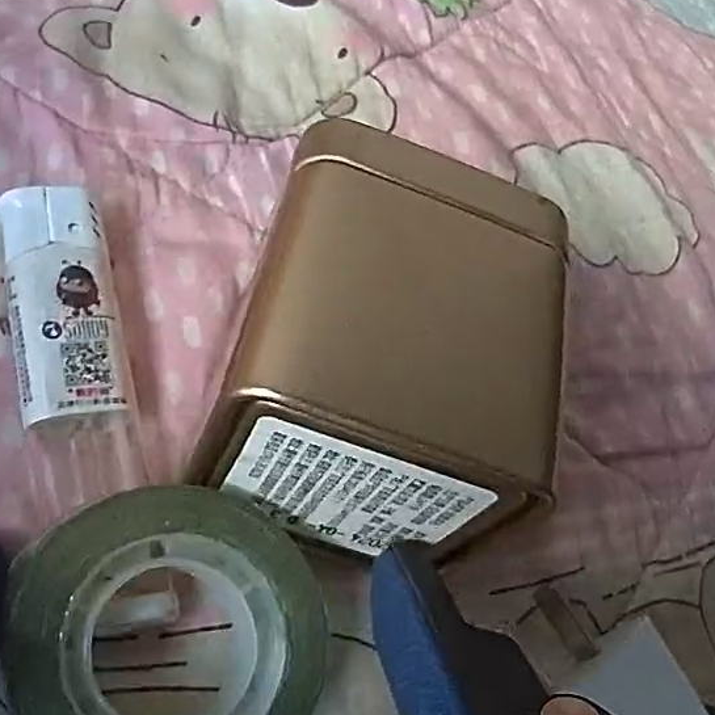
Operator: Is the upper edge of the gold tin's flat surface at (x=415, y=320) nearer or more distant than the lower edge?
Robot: more distant
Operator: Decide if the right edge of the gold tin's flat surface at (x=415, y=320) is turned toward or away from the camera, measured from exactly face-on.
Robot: away
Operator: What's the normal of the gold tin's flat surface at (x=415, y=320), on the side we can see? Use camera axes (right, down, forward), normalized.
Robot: x=0.33, y=-0.41, z=-0.85
